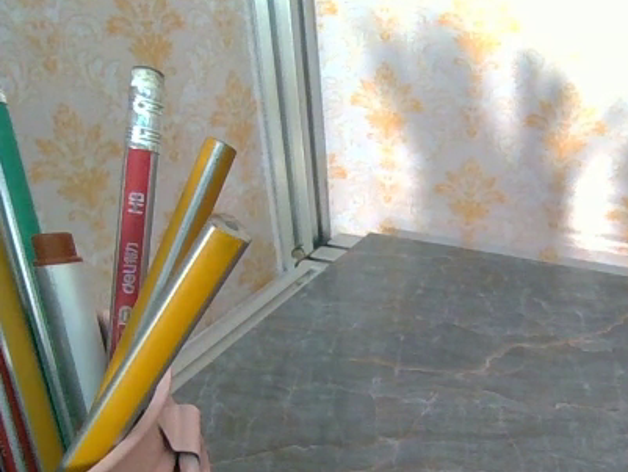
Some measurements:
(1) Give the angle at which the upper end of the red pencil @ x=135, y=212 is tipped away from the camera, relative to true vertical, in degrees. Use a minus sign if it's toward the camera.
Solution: 22
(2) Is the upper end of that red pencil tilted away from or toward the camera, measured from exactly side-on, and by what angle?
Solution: 4° away
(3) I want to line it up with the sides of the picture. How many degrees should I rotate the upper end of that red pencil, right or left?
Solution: Turn it 6° left
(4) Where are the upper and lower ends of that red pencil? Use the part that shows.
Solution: x=151, y=68 and x=121, y=348
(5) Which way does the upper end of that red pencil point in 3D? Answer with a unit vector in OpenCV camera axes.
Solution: x=0.15, y=-0.99, z=0.08
